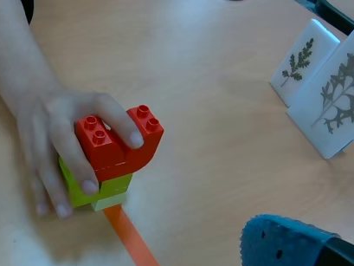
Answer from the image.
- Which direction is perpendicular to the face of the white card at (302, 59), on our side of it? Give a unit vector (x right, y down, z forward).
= x=-0.82, y=-0.03, z=-0.57
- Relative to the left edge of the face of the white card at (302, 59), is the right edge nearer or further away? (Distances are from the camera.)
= nearer
